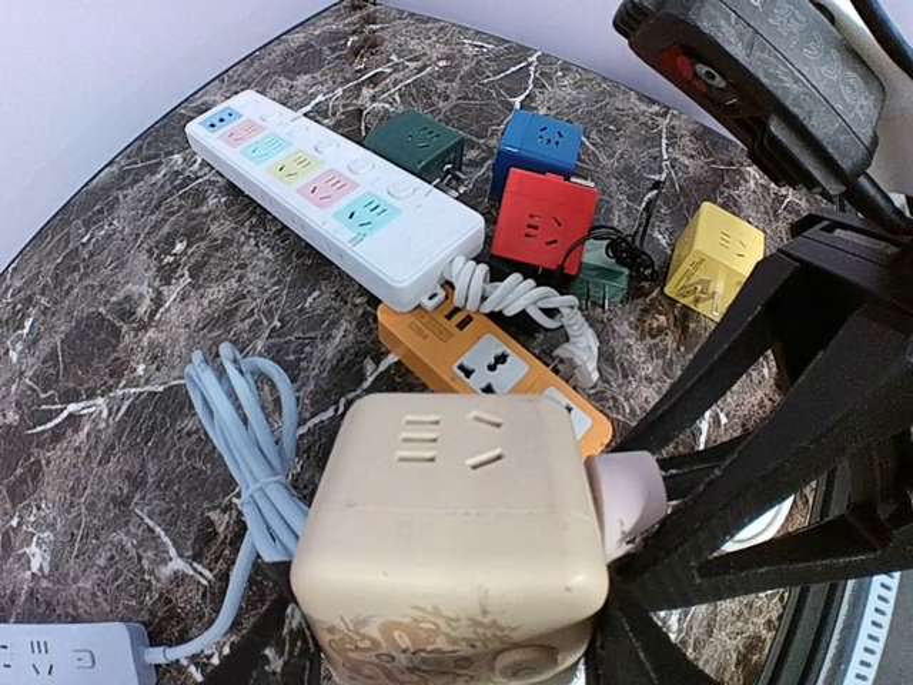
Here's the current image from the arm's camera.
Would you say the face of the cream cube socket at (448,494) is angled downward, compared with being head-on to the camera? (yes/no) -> No.
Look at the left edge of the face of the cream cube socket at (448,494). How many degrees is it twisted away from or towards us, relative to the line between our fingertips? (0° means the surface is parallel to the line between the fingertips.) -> 0°.
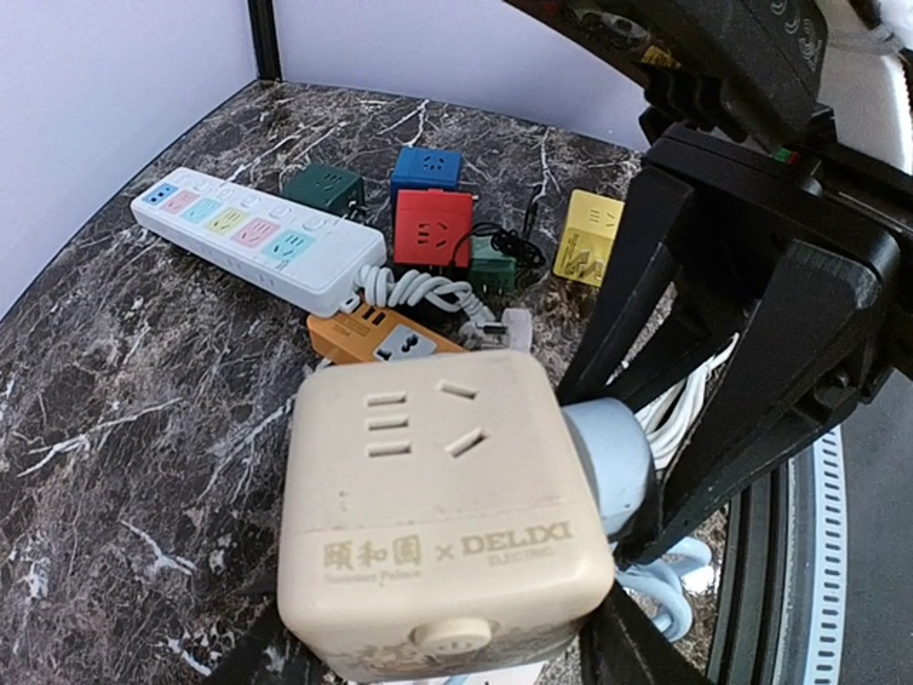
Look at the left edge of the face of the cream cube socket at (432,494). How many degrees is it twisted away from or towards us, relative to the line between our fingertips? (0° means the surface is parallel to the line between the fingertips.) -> 1° towards.
